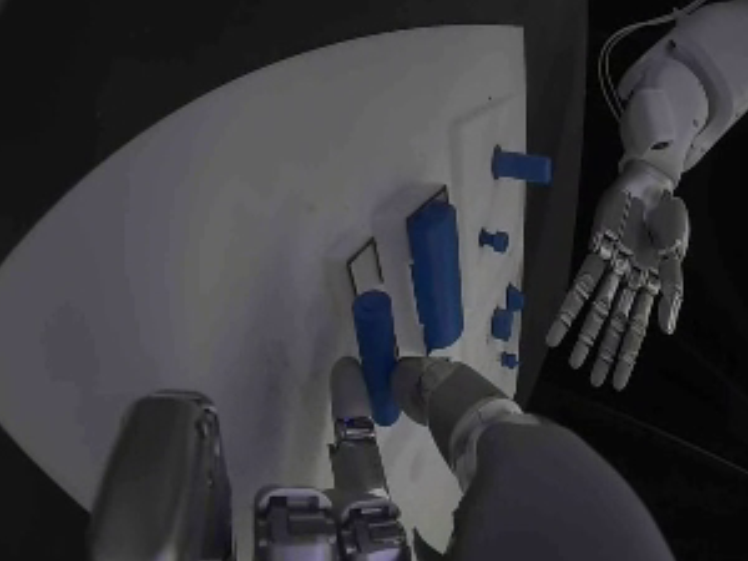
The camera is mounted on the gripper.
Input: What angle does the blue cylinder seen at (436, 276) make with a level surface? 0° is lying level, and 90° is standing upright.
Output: 1°
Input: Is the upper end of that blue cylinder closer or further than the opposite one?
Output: closer
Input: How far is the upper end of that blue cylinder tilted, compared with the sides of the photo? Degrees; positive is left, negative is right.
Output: 5
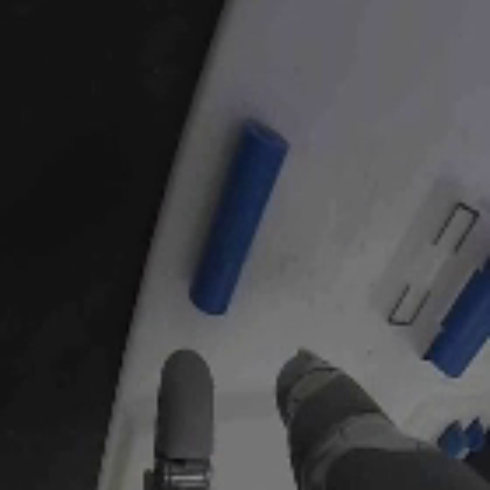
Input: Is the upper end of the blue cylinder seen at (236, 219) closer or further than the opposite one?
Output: closer
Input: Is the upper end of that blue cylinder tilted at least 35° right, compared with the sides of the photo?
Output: nope
